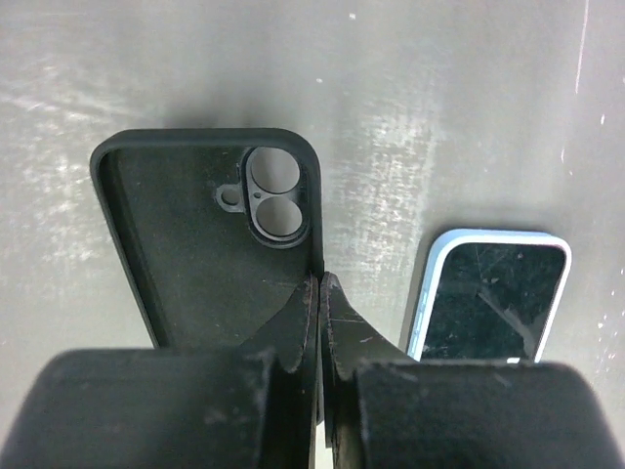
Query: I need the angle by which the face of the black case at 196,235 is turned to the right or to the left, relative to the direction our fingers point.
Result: 2 deg left
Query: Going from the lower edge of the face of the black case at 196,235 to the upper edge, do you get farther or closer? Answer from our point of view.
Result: closer
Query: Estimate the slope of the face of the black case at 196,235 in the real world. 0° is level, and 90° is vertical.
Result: 13 deg
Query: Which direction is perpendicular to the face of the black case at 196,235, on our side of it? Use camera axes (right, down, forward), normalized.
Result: (-0.06, 0.45, -0.89)
